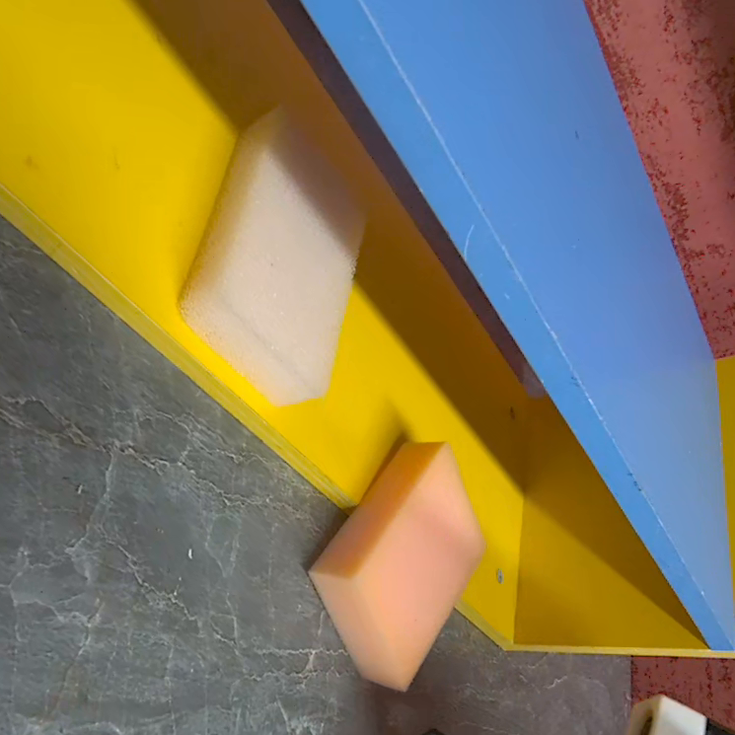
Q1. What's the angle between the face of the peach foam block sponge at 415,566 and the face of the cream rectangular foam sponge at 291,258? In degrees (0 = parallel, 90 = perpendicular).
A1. 9°

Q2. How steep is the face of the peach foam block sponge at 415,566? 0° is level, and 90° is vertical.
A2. 9°

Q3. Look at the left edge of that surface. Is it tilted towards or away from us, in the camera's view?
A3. Towards

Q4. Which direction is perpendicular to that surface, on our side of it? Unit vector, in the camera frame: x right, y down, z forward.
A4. [0.77, -0.11, -0.63]

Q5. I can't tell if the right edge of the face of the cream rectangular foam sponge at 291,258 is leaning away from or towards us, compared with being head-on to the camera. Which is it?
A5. Away

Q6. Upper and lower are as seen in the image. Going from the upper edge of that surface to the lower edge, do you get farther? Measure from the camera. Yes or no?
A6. No

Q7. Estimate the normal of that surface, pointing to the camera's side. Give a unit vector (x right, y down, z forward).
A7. [0.81, -0.22, -0.55]

